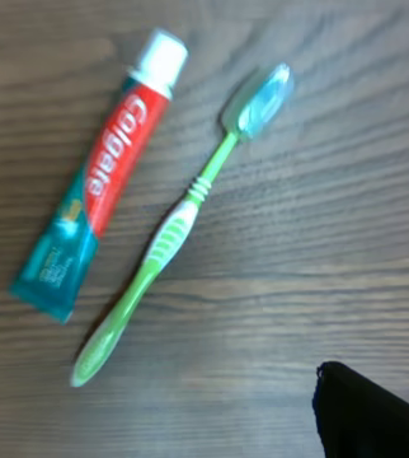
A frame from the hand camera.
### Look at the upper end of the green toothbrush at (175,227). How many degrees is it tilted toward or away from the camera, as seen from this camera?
Toward by 11 degrees

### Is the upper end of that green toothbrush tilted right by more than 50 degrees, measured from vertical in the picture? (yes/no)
No

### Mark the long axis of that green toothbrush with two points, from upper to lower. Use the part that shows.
(280,61) and (74,387)

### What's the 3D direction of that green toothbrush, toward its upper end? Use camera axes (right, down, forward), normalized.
[0.54, -0.83, -0.12]

